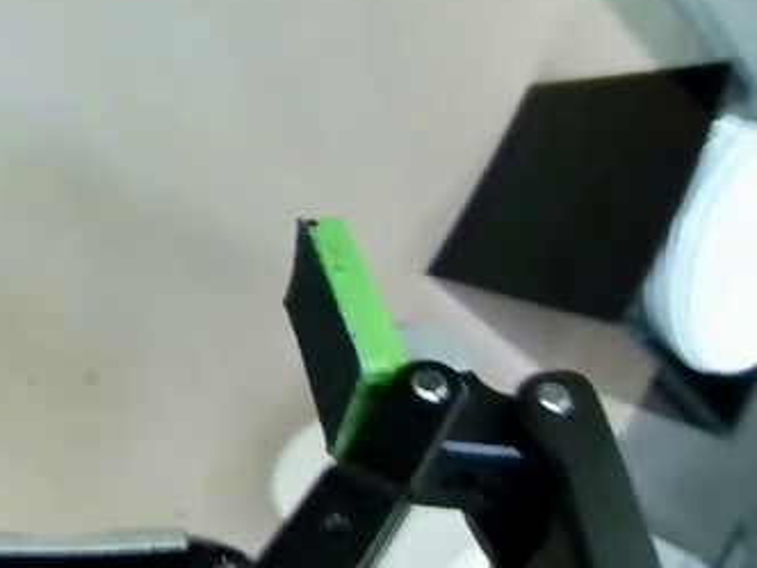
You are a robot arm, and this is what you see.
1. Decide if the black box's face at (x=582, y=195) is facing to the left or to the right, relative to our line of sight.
Left
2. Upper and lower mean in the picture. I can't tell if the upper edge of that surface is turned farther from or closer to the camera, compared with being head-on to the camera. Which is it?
Farther
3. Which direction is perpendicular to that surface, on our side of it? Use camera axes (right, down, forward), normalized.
x=-0.70, y=-0.49, z=-0.52
